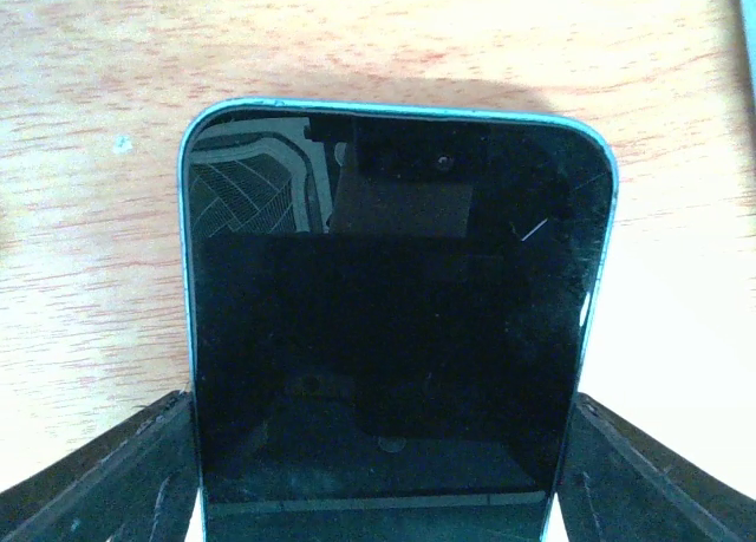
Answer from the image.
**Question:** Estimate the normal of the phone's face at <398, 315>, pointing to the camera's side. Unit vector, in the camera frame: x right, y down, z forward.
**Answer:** x=0.03, y=0.26, z=-0.96

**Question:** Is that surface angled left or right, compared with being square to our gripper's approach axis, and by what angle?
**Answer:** right by 2°

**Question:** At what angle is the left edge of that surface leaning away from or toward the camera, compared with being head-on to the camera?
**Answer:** toward by 4°

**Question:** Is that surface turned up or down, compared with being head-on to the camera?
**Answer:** down

